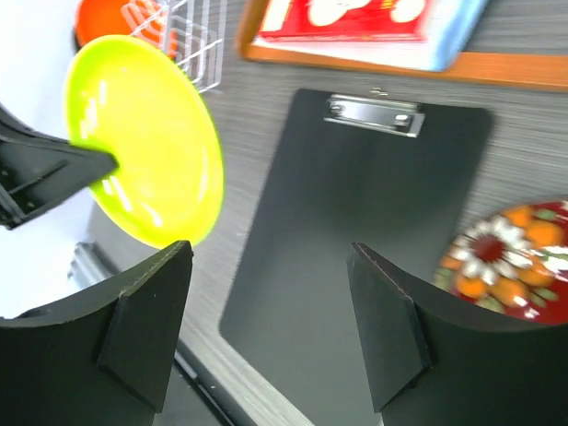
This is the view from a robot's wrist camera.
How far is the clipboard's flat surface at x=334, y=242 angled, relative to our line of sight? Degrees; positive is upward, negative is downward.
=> 3
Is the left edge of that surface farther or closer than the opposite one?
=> Farther
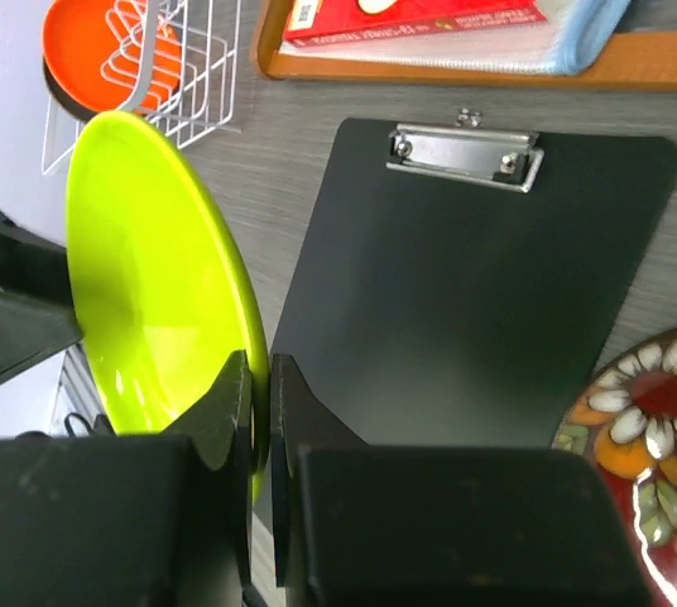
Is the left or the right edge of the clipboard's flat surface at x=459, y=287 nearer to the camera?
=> The right edge
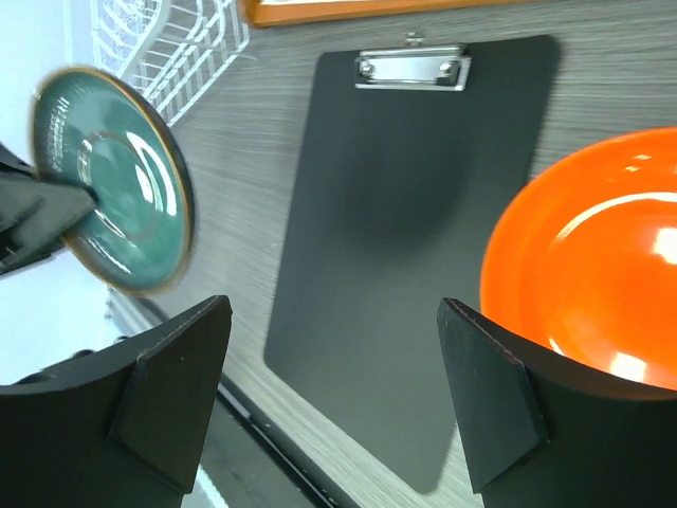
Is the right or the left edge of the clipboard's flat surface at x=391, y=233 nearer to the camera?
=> The right edge
